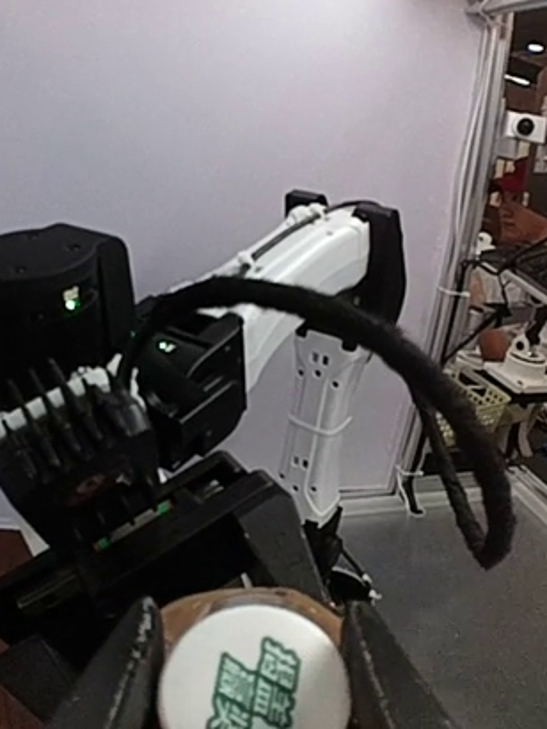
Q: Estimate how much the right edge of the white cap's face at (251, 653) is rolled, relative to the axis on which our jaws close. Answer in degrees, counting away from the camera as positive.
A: 5
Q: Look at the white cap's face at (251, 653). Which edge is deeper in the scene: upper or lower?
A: Upper
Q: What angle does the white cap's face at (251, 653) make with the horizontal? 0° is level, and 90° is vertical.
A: 29°
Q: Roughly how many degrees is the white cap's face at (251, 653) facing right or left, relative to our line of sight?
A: 6° right
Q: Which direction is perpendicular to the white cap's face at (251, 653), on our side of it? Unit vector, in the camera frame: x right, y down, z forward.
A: (0.12, -0.62, -0.77)
